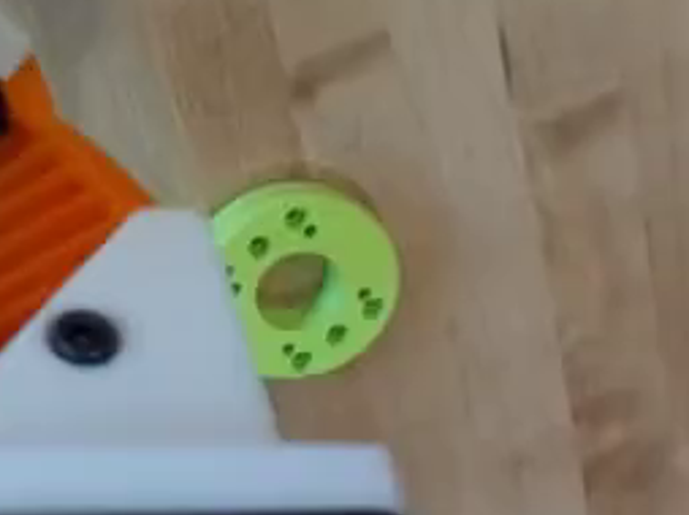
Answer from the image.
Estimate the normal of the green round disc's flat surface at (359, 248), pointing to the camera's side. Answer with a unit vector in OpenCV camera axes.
x=0.42, y=0.41, z=-0.81
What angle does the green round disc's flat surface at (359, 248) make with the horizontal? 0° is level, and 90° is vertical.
2°
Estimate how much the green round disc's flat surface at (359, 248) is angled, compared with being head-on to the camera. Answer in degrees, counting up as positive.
-26
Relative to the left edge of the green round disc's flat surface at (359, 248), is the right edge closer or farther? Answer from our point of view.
Farther
